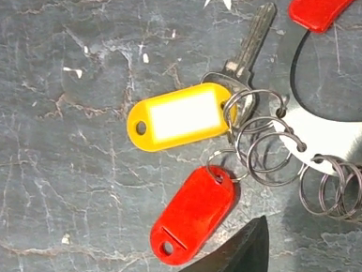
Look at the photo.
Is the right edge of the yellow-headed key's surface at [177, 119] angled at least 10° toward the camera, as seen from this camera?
yes
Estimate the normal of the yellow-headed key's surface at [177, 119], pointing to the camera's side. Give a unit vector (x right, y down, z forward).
(-0.50, -0.01, -0.87)
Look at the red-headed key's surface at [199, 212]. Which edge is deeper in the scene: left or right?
left
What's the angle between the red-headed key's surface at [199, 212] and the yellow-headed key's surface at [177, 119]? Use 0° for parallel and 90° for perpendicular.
2°
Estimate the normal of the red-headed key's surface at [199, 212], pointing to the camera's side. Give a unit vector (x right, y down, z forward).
(-0.47, -0.04, -0.88)
